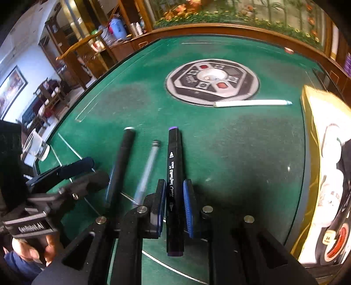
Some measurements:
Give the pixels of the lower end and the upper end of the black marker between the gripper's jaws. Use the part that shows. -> (175, 256) and (176, 127)
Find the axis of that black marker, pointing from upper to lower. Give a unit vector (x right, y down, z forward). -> (-0.01, 0.73, -0.69)
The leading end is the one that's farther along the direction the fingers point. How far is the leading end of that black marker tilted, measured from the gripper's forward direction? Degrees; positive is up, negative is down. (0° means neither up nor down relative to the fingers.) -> 34
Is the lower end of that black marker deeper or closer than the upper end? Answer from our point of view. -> closer
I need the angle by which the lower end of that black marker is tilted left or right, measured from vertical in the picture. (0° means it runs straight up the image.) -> 0°
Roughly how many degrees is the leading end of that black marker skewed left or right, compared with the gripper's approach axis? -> right by 1°
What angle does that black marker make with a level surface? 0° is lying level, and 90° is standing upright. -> 9°
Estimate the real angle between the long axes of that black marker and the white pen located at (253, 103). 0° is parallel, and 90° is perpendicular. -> 88°
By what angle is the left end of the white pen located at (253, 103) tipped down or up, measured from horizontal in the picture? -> down by 2°
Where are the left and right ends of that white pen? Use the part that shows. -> (213, 105) and (292, 103)
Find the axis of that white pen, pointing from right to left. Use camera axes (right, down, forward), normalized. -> (-0.98, 0.11, 0.18)
